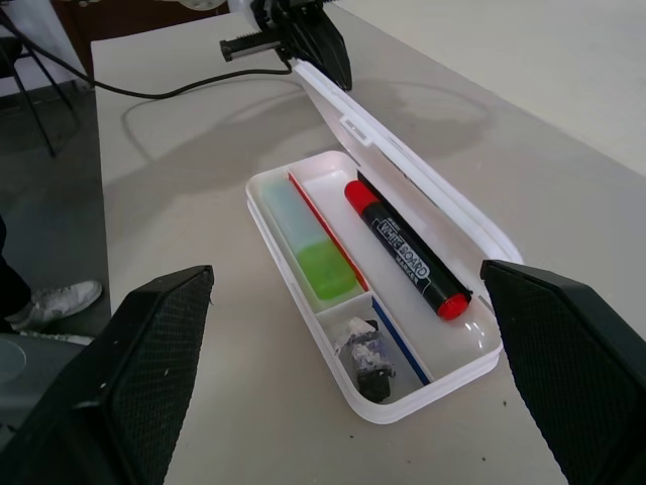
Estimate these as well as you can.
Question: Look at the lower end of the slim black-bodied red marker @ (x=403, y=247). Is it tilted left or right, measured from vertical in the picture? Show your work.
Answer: Ends: lower (x=458, y=316); upper (x=350, y=181)
Result: right

